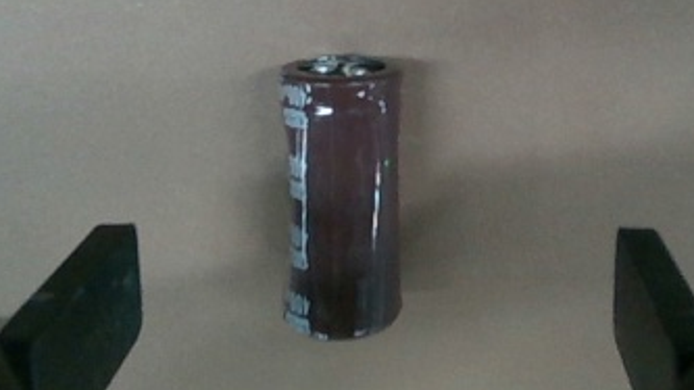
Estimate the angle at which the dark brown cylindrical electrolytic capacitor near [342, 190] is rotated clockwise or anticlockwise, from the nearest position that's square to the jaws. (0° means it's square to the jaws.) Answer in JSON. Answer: {"direction": "clockwise", "degrees": 2}
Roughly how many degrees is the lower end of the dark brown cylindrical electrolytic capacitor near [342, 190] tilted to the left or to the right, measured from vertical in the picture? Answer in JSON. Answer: {"direction": "none", "degrees": 0}
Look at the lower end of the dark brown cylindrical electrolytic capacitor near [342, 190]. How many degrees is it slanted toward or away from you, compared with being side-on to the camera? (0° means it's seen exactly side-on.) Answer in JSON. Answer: {"direction": "away", "degrees": 20}
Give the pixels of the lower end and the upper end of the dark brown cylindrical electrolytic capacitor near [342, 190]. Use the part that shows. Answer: [341, 338] and [343, 55]
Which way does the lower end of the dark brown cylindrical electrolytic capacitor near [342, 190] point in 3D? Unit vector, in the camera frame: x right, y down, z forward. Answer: x=0.01, y=0.94, z=0.34
